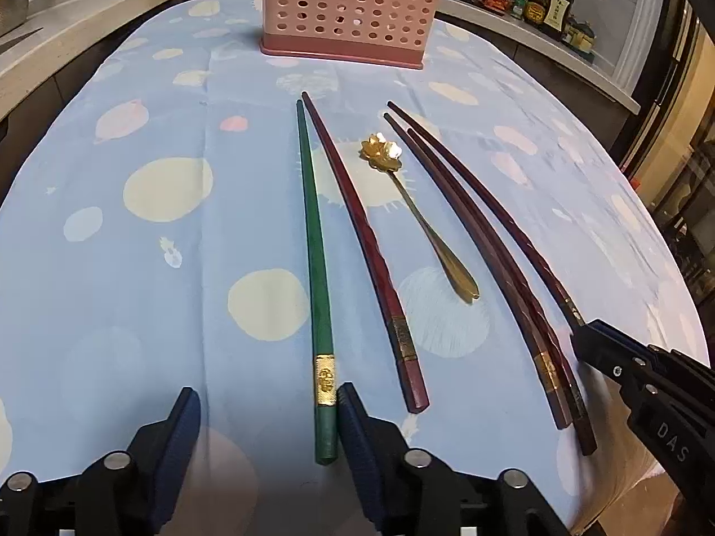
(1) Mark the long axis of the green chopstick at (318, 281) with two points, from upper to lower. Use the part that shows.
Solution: (299, 100) and (326, 464)
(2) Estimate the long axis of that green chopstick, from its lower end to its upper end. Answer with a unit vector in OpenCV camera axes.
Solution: [-0.13, -0.81, 0.57]
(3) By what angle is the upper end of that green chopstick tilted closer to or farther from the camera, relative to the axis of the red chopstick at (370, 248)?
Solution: 2 deg farther
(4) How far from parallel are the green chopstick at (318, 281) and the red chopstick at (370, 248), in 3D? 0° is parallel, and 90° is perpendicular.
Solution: 8 deg
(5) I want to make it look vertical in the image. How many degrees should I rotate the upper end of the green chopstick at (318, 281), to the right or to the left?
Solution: Turn it 4 deg right
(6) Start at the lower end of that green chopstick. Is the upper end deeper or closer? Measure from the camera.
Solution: Deeper
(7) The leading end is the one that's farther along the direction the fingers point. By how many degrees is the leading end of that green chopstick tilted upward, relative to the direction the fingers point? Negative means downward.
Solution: 45
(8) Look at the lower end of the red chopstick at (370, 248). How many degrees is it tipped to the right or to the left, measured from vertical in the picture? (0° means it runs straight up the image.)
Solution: 20 deg right
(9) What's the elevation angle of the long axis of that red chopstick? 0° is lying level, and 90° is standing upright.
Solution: 1 deg
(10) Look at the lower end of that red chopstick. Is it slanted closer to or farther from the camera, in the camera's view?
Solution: Closer
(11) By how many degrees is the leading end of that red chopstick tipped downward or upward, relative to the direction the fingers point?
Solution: 45 deg up
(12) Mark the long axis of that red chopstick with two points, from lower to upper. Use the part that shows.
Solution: (419, 412) and (303, 92)
